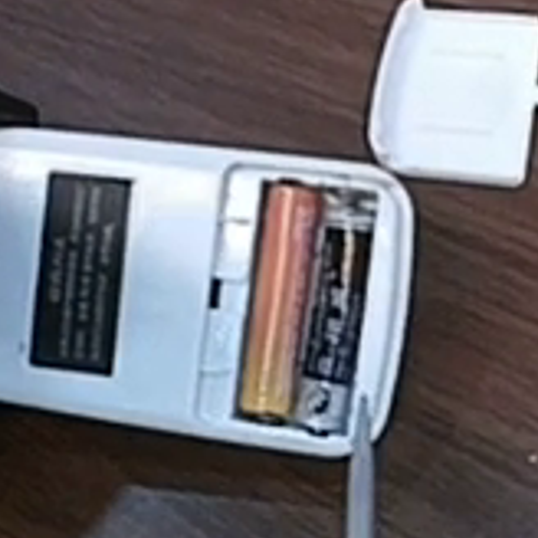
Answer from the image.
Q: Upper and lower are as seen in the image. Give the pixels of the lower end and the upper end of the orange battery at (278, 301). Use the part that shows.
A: (264, 418) and (294, 184)
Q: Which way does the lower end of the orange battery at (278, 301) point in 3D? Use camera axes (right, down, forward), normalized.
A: [-0.13, 0.99, -0.01]
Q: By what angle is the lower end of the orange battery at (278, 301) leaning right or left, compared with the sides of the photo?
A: 7° left
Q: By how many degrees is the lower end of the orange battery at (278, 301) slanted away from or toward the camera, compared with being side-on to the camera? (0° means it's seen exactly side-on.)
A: 1° away
